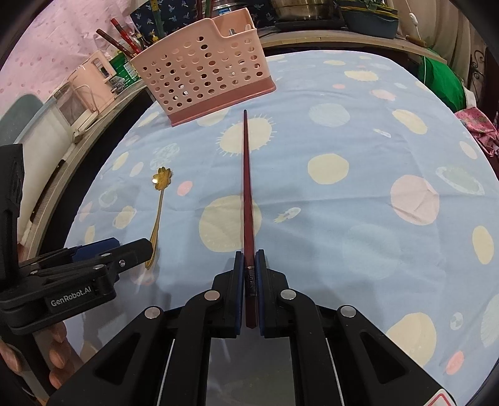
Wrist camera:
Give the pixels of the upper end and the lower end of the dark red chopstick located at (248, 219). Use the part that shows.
(244, 110) and (252, 328)
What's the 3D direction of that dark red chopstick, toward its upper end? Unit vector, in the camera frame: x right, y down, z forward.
x=-0.03, y=-0.80, z=0.60
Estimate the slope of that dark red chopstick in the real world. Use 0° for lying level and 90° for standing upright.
2°
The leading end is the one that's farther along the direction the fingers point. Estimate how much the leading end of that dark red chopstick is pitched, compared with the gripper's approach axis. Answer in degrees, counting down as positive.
-40
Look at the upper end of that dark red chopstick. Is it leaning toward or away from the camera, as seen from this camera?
away
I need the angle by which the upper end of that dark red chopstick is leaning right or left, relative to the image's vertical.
left by 2°
